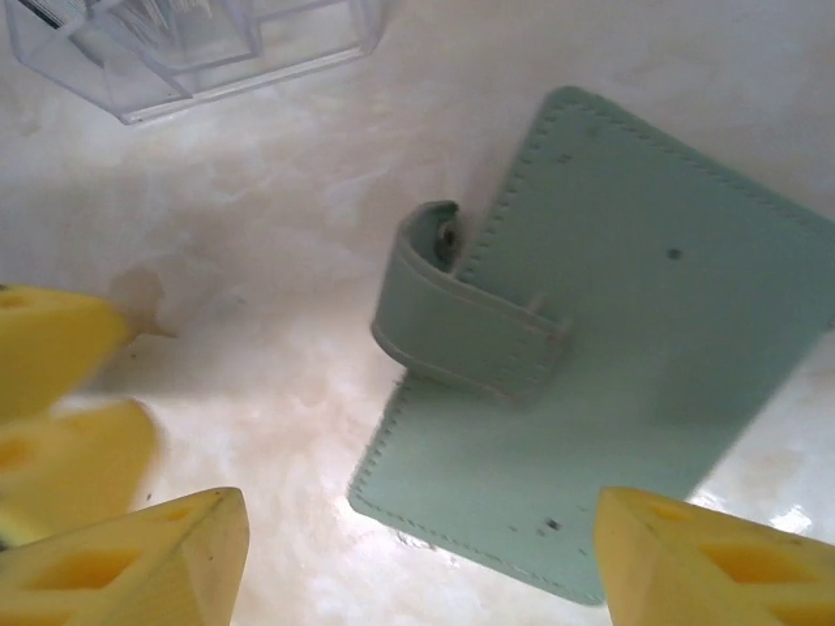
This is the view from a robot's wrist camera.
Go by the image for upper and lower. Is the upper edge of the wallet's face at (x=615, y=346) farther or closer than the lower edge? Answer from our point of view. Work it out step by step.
Normal (right, down, forward): x=-0.08, y=0.29, z=-0.95
Result: closer
